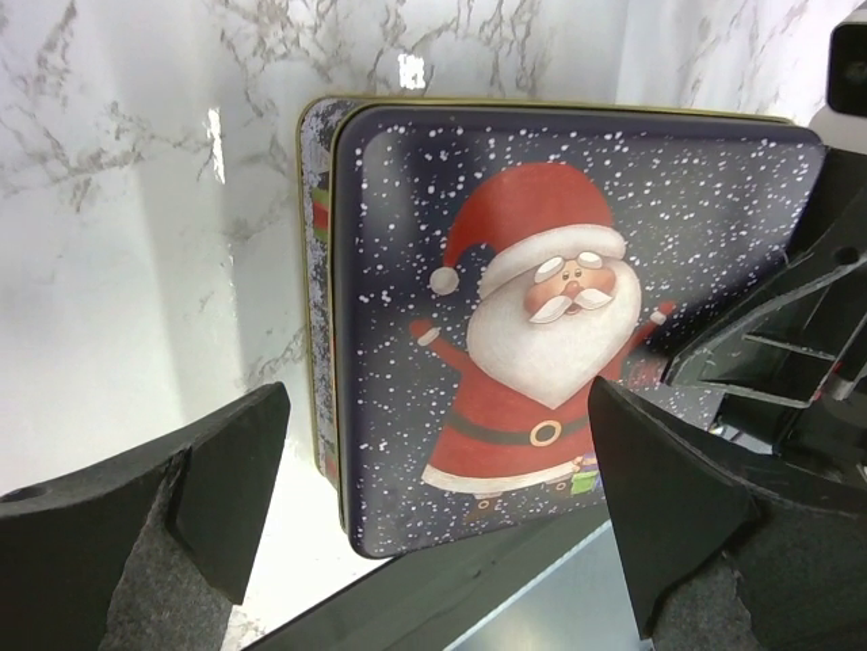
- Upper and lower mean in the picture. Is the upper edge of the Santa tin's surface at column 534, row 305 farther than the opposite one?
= no
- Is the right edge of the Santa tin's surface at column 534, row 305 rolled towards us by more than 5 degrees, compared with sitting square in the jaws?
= no
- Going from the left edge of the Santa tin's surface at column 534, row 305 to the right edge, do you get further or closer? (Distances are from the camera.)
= further
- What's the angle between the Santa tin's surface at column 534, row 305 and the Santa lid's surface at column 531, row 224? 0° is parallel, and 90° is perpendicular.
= 1 degree
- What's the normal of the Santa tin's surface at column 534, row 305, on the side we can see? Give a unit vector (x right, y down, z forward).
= (0.33, 0.47, -0.82)
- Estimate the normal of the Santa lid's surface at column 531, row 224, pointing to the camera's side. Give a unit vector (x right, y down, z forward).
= (0.34, 0.47, -0.81)
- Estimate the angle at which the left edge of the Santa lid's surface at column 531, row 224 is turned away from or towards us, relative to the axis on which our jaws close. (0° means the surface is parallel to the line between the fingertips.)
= towards by 21 degrees
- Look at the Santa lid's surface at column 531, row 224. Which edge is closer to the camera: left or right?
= left
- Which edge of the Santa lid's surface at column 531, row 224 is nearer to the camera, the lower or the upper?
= upper
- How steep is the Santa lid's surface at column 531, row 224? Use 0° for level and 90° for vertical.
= 17 degrees
